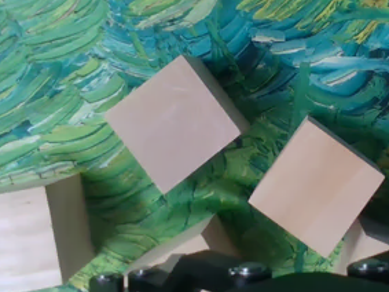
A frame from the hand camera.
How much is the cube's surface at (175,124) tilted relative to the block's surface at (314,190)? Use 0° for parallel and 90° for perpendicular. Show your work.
Normal (right, down, forward): [-0.20, 0.11, -0.97]
Other normal: [-0.22, 0.11, -0.97]
Result: 1 deg

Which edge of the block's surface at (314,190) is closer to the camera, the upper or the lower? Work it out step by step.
Normal (right, down, forward): [-0.22, 0.11, -0.97]
Result: upper

